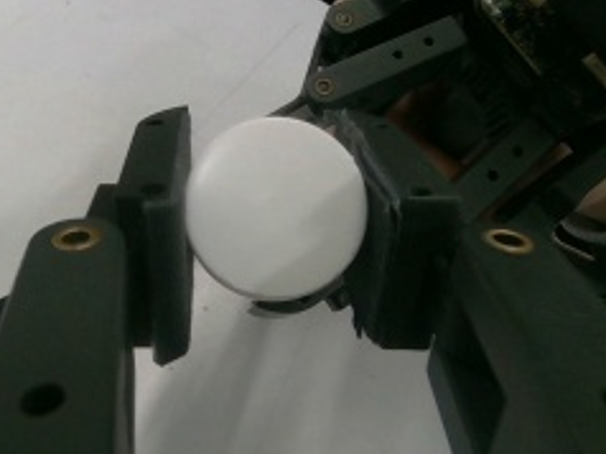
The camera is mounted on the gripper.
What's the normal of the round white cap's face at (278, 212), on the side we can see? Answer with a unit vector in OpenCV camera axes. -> x=0.15, y=-0.06, z=-0.99
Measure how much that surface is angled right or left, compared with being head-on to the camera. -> 6° right
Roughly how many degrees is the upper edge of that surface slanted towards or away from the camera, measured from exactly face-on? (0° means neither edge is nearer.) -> 5° away from the camera
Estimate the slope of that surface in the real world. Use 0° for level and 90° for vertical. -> 43°
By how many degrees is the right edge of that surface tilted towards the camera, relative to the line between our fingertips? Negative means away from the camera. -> 0
